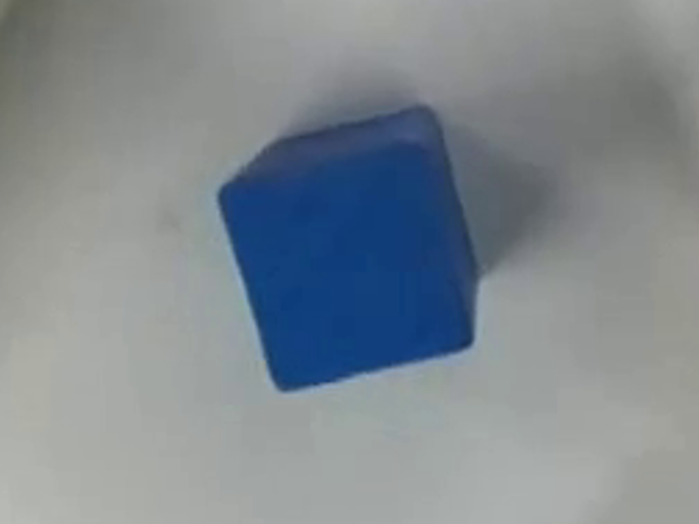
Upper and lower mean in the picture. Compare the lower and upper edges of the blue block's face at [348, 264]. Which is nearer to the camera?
upper
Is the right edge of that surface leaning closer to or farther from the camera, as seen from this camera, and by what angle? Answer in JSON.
{"direction": "closer", "degrees": 4}
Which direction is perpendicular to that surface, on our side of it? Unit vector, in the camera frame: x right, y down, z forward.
[-0.07, 0.18, -0.98]
